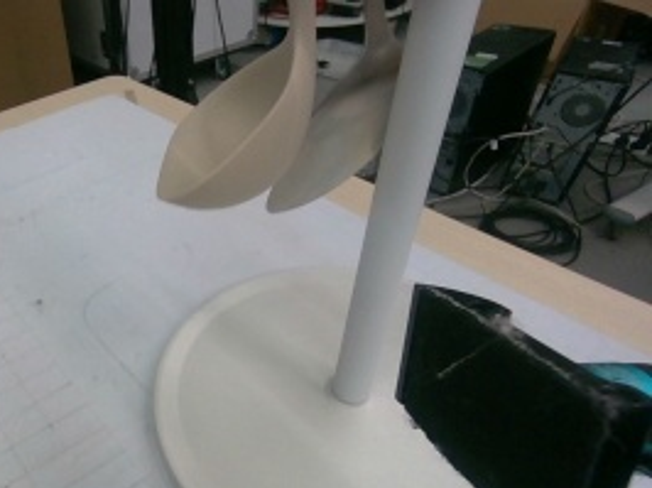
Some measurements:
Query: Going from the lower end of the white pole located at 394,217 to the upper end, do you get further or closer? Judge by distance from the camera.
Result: Closer
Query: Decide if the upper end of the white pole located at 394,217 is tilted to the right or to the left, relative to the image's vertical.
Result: Right
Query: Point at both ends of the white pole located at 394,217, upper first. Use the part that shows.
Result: 448,1 and 347,402
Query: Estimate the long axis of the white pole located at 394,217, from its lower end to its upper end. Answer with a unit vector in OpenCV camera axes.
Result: [0.12, -0.84, -0.53]
